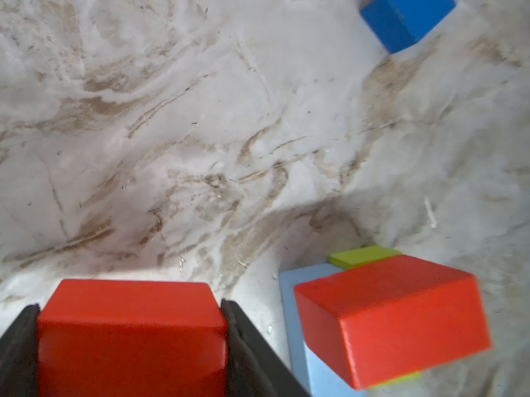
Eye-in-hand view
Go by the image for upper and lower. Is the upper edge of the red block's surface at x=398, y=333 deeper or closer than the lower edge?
Closer
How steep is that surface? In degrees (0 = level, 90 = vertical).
1°
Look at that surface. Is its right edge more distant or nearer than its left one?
More distant
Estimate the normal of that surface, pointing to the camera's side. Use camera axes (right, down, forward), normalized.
x=0.47, y=0.10, z=-0.88
